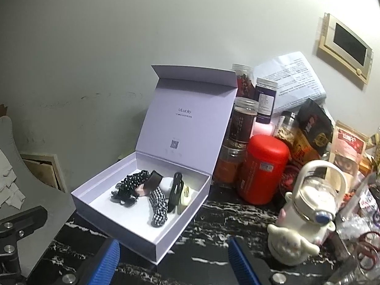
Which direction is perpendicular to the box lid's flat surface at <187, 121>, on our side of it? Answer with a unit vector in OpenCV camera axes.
[-0.34, -0.21, -0.92]
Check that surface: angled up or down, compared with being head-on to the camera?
Up
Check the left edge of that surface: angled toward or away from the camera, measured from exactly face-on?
Away
